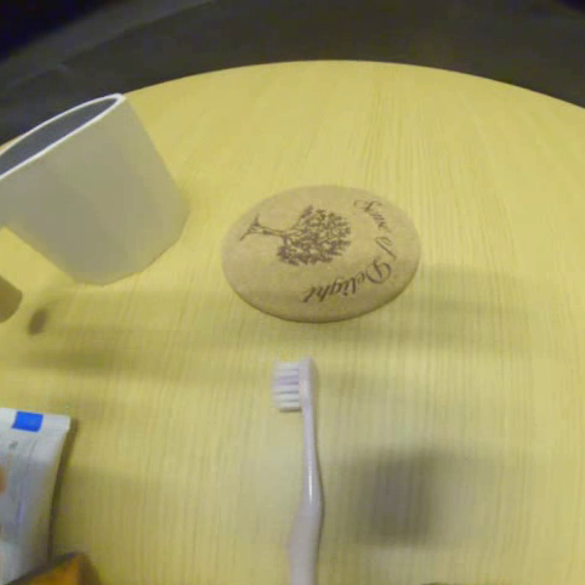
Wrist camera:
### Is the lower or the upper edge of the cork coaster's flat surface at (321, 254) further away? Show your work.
Normal (right, down, forward): [-0.11, -0.52, -0.85]
Result: upper

